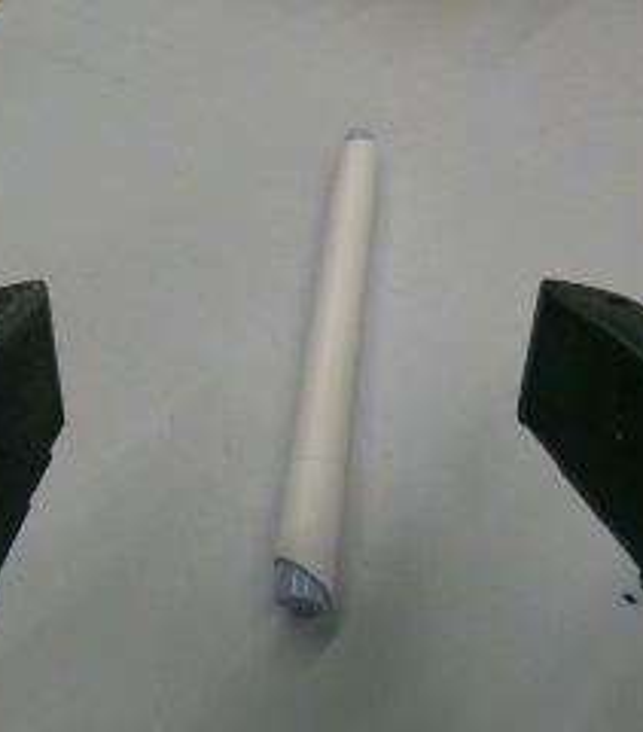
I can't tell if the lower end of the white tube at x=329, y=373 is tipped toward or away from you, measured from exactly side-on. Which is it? toward
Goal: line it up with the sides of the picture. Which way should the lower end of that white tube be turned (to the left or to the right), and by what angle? turn it right by 8 degrees
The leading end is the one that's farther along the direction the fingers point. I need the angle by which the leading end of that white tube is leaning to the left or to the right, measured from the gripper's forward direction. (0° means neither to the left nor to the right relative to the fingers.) right by 12 degrees
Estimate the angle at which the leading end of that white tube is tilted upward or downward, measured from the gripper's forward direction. up by 37 degrees
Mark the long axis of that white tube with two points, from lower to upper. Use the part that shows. x=297, y=614 and x=361, y=132
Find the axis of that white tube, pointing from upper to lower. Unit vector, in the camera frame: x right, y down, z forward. [-0.11, 0.80, -0.59]
